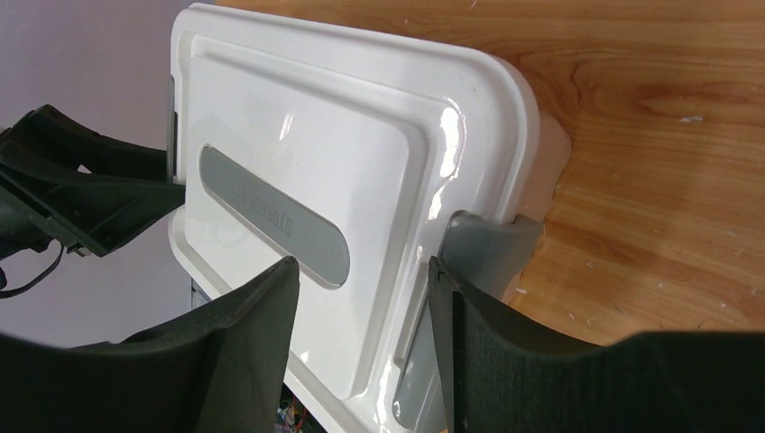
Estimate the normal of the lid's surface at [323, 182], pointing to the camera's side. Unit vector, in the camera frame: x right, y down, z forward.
x=-0.66, y=0.12, z=-0.74
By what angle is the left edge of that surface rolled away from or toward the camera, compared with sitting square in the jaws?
42 deg away
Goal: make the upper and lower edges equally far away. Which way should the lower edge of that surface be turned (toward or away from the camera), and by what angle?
turn it 6 deg toward the camera
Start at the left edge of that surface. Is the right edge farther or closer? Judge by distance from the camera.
closer
